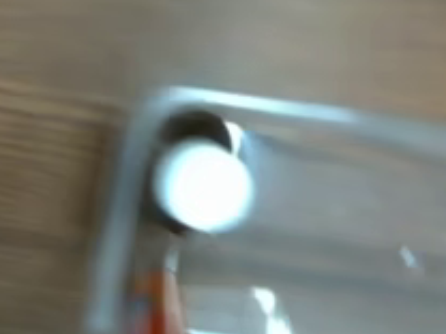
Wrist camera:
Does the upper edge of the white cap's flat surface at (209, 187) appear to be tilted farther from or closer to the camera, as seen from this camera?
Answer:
Closer to the camera
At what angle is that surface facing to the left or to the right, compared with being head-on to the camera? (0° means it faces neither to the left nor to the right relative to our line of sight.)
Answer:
To the right by 2°
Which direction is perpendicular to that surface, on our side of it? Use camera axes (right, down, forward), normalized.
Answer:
[0.06, 0.12, -0.99]
